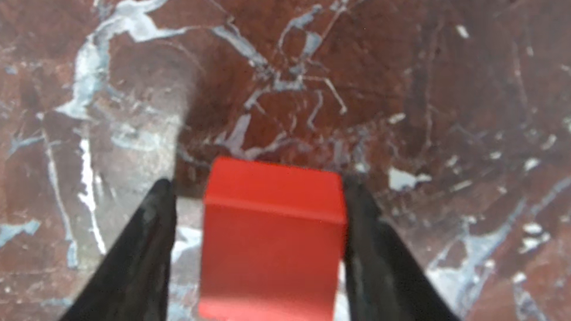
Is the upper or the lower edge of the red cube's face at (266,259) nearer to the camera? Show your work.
Normal (right, down, forward): [-0.02, 0.55, -0.83]
Result: upper
